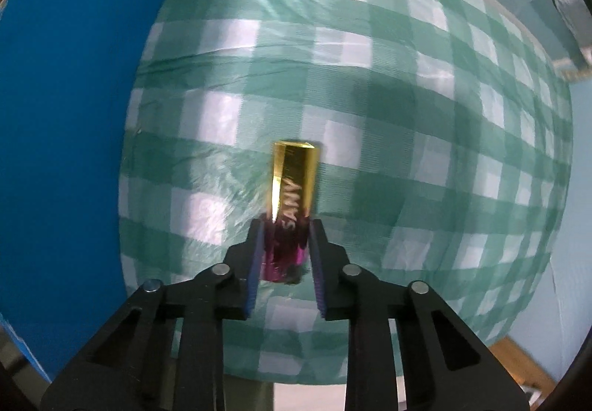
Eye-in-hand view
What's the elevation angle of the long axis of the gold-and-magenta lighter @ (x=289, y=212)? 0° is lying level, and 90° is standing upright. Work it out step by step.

Ends: upper (x=295, y=141); lower (x=283, y=283)
Axis, lower to upper (right, down, forward): [0.09, -0.98, -0.18]
Up: [0.04, 0.22, -0.97]
Result: 2°

